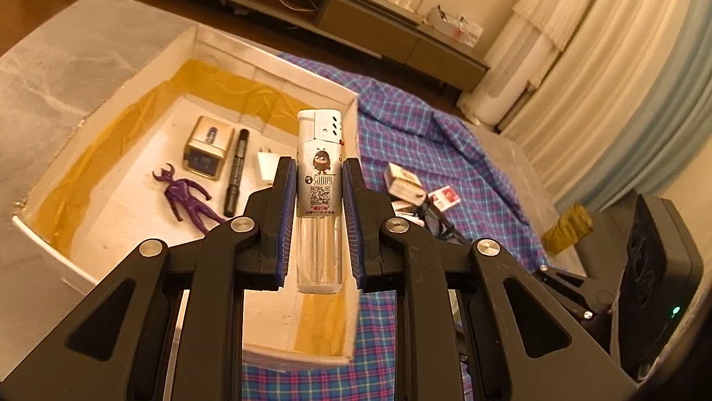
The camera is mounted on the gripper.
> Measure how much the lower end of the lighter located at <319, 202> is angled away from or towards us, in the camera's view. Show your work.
Ends: lower <320, 293>; upper <318, 109>
Axis, upper to lower (right, down, forward): [0.03, 1.00, 0.03]
Result: 2° away.
